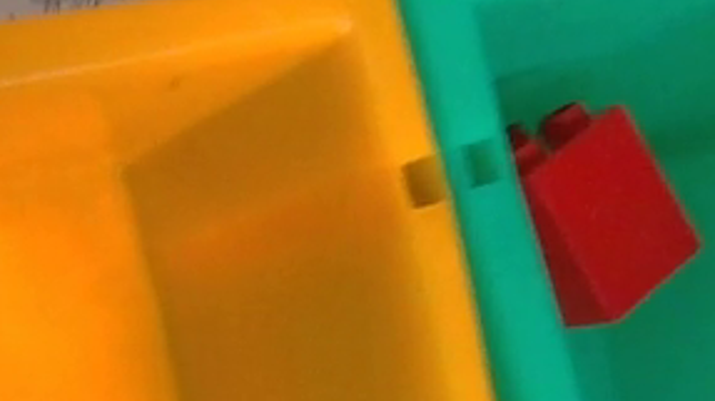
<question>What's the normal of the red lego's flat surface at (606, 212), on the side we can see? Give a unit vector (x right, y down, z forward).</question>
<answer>[0.57, -0.16, -0.81]</answer>
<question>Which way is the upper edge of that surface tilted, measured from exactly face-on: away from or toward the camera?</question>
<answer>away from the camera</answer>
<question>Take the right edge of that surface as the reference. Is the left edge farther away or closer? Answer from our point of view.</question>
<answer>closer</answer>
